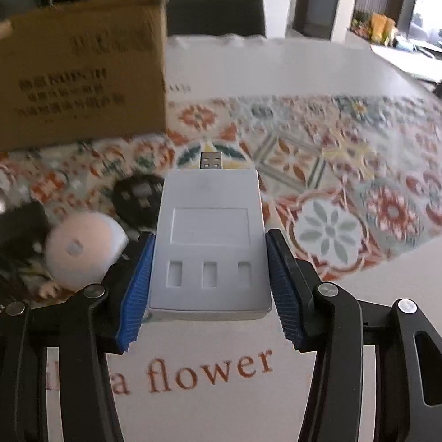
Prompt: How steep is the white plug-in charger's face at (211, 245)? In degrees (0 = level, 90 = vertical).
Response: 4°

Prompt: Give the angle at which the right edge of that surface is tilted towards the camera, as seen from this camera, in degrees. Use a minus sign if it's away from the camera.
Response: -1

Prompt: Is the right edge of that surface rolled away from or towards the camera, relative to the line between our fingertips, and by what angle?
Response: away from the camera by 1°

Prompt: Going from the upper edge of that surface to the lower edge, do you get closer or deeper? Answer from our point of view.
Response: closer

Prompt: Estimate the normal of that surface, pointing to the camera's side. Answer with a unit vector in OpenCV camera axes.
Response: x=0.05, y=-0.51, z=-0.86

